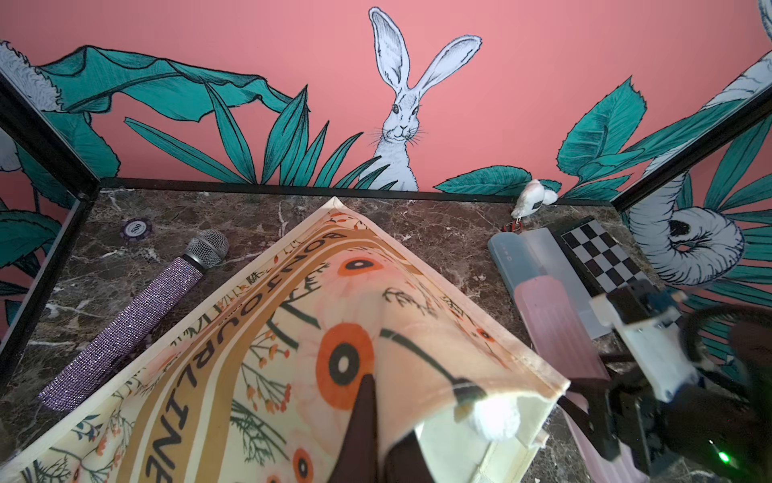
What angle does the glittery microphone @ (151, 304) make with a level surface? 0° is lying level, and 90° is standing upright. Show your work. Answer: Ends: lower (51, 408); upper (220, 233)
Axis, upper to lower (right, down, forward): [-0.45, 0.74, -0.49]
Up: [0.22, -0.50, -0.83]
Result: 4 degrees
